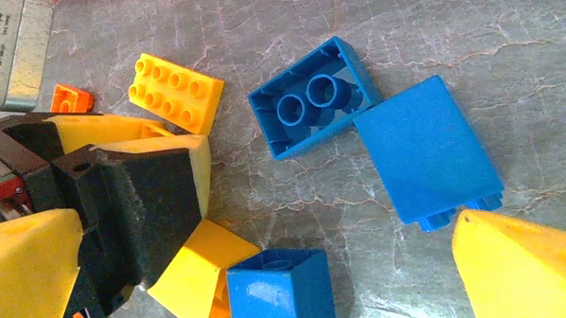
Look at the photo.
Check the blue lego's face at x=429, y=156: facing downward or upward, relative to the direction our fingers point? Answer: Up.
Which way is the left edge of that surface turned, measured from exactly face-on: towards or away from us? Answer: Away.
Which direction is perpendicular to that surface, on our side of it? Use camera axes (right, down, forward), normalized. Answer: x=-0.51, y=0.06, z=-0.86
